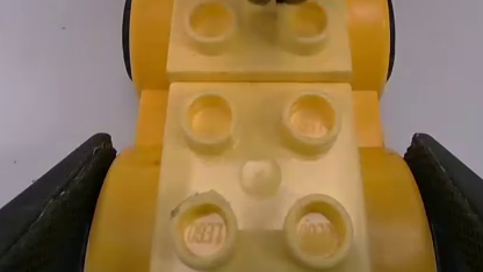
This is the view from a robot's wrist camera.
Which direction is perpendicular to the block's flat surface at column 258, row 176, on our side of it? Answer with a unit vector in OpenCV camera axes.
[-0.02, -0.31, -0.95]
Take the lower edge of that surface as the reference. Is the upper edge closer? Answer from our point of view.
nope
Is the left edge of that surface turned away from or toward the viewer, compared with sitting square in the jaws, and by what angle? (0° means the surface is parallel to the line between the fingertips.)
0°
